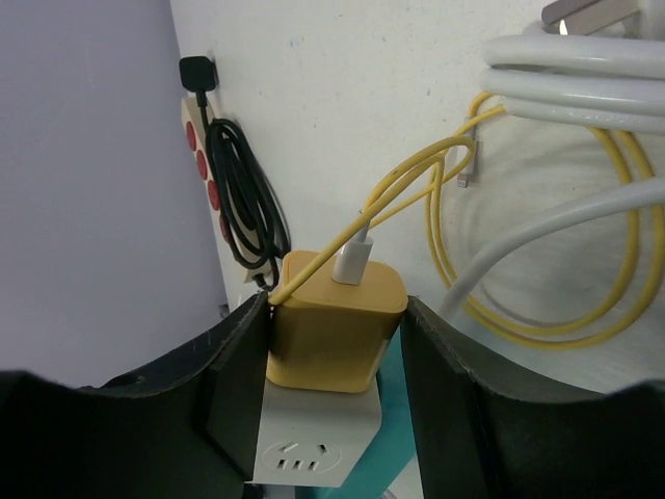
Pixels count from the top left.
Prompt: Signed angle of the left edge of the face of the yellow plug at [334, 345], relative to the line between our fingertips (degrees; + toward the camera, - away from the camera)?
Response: 2

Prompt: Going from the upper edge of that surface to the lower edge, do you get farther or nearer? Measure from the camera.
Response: Farther

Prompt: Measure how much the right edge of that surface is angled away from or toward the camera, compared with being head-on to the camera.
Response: Away by 1 degree

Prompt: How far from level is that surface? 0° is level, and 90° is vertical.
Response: 60 degrees

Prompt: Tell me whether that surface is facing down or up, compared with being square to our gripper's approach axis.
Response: Up

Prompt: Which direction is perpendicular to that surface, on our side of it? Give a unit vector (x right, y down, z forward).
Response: (0.01, 0.54, -0.84)

